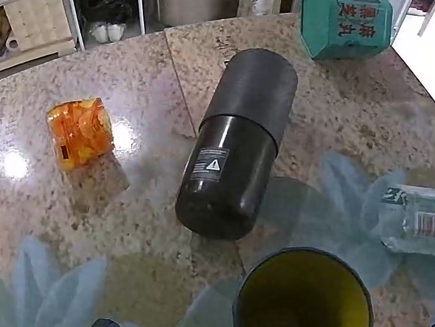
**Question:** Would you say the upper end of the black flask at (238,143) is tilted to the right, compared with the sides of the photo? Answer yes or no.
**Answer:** Yes

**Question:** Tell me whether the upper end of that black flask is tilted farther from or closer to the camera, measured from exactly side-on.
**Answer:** Farther from the camera

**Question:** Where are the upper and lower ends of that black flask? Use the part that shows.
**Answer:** (268,49) and (210,239)

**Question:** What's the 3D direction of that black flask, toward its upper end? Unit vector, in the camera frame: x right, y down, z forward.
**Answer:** [0.26, -0.85, 0.46]

